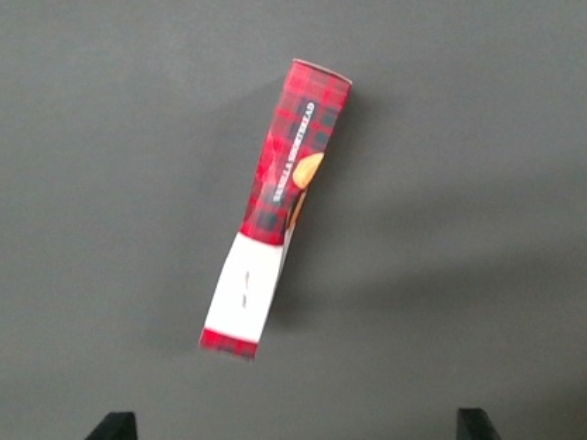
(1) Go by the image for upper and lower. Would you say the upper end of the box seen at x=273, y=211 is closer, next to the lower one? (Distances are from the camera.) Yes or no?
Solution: yes
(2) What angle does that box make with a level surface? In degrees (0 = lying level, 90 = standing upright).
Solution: 1 degree
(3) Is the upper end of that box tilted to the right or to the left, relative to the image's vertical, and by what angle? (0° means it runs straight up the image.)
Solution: 19 degrees to the right
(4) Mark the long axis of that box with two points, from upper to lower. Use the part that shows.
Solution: x=323, y=68 and x=223, y=353
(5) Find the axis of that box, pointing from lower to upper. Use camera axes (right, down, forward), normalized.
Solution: (0.33, -0.93, -0.17)
